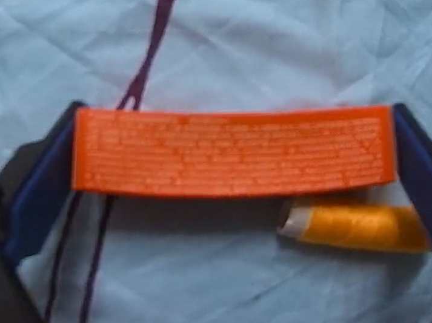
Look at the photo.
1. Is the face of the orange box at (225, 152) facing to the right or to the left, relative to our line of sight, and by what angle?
1° to the right.
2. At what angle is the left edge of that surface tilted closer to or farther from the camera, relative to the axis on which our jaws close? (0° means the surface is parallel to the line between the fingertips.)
2° closer to the camera.
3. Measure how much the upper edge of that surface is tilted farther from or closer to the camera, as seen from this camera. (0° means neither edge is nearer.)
1° farther from the camera.
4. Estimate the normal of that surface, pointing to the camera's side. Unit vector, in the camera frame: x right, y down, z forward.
[0.00, 0.01, -1.00]
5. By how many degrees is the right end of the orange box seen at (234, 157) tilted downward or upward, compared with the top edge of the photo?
0°.
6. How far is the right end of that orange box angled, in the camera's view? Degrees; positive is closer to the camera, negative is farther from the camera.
-3
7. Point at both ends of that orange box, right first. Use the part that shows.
(395, 147) and (73, 148)
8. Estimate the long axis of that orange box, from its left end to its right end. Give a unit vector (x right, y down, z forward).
[1.00, 0.01, 0.00]
